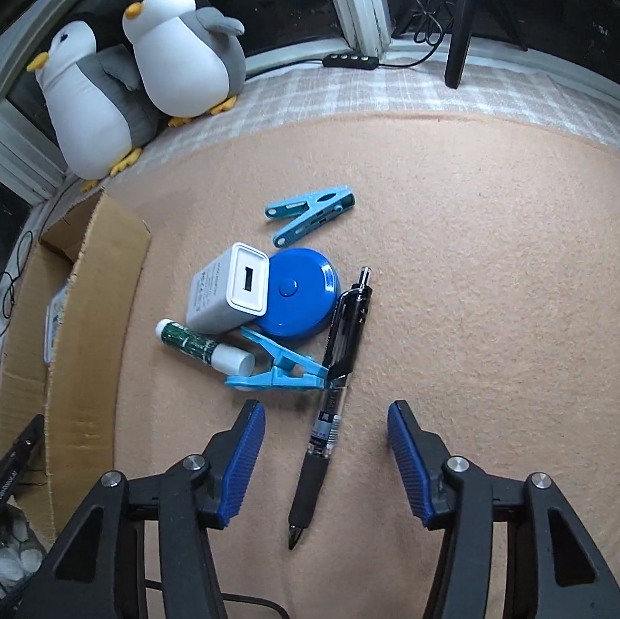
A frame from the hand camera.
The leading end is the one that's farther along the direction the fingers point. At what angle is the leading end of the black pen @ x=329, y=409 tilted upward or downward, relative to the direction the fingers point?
63 deg upward.

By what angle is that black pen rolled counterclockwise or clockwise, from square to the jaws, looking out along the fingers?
15 deg clockwise.

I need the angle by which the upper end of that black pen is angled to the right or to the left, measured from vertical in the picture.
14 deg to the right.

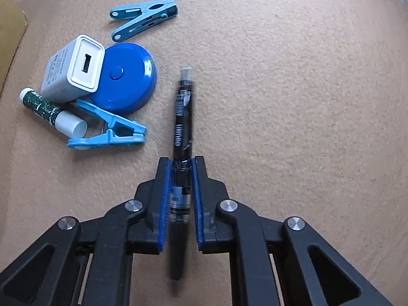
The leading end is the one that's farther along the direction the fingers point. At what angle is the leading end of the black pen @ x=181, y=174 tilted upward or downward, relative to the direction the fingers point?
59 deg upward.

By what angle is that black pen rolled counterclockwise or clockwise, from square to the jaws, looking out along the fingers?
3 deg clockwise.

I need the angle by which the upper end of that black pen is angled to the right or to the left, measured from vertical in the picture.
3 deg to the right.

